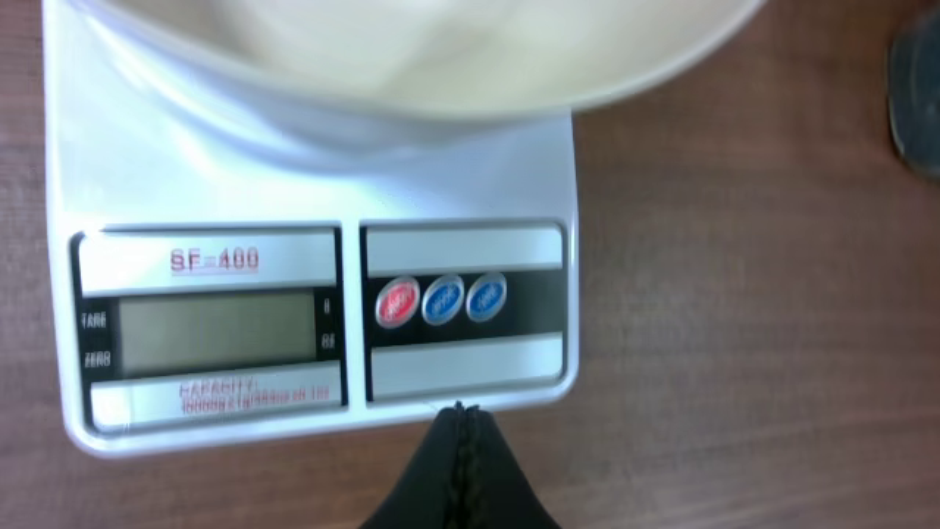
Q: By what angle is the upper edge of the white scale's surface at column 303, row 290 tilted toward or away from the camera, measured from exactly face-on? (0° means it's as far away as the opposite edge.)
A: Toward the camera by 6 deg.
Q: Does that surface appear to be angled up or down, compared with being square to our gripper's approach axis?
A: Up.
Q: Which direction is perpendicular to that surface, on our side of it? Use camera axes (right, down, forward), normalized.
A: [0.28, 0.05, -0.96]
